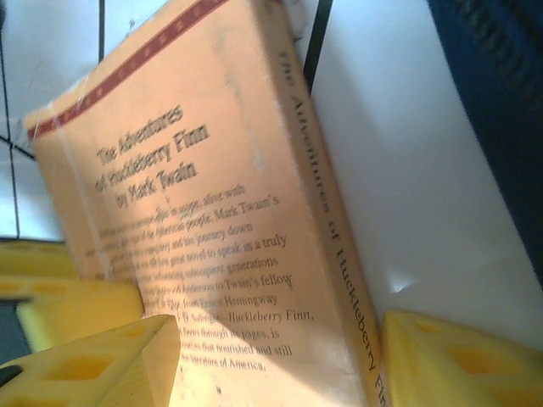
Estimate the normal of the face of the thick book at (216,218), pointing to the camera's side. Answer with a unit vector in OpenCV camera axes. (-0.52, 0.20, -0.83)
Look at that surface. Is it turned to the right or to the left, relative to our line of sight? left
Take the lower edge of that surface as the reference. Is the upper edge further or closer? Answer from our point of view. closer
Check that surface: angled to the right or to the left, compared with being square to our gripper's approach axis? left
